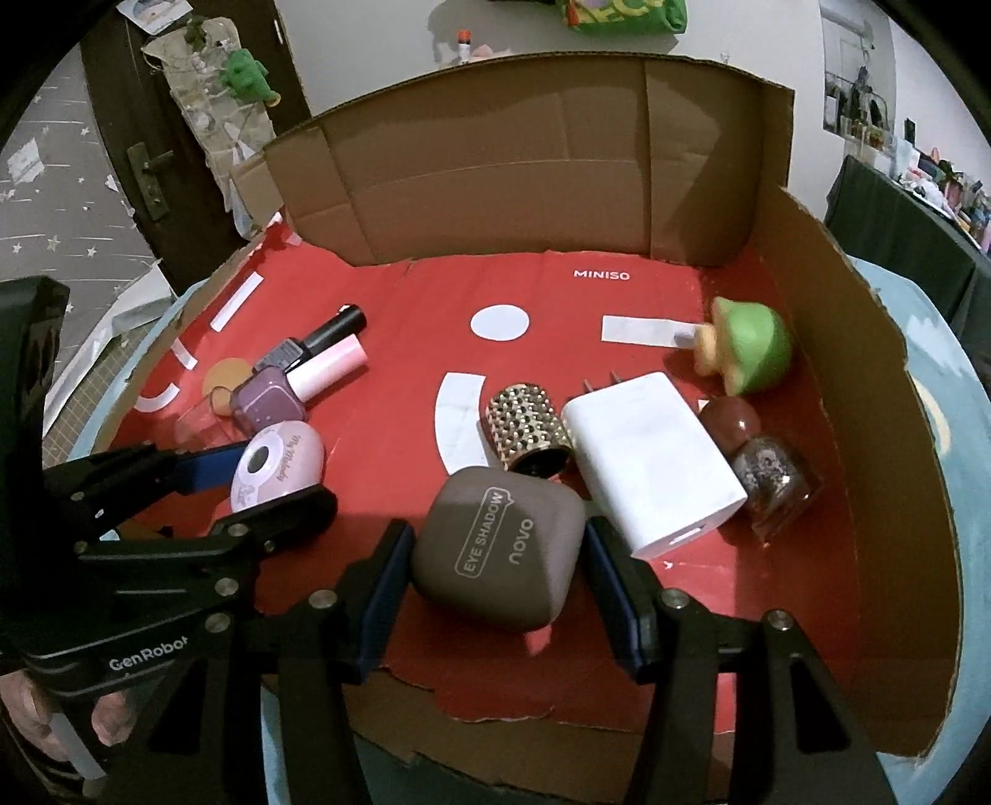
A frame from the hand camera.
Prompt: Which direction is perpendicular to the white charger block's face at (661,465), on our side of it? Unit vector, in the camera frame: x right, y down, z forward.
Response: x=-0.18, y=-0.63, z=-0.76

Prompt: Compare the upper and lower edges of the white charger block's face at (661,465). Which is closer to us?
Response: Lower

